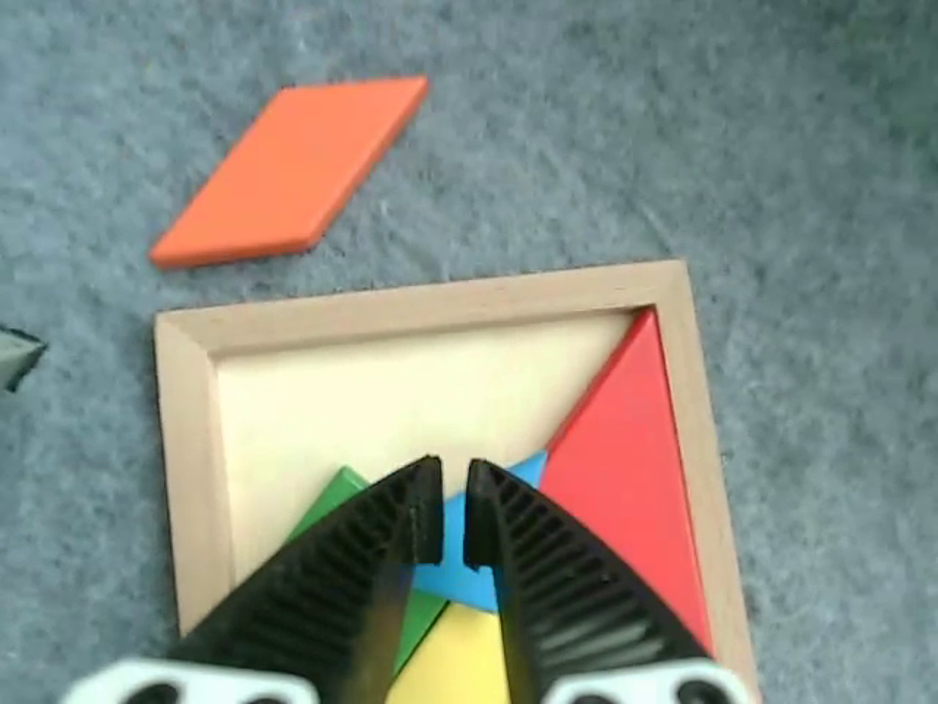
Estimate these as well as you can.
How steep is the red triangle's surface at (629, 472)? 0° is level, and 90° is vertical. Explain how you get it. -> Normal (right, down, forward): (0.13, -0.14, -0.98)
Up: (0.11, -0.14, -0.98)
Result: 1°
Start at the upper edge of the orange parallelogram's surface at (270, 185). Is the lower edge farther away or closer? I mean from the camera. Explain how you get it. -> Normal (right, down, forward): (0.12, -0.11, -0.99)
Result: closer
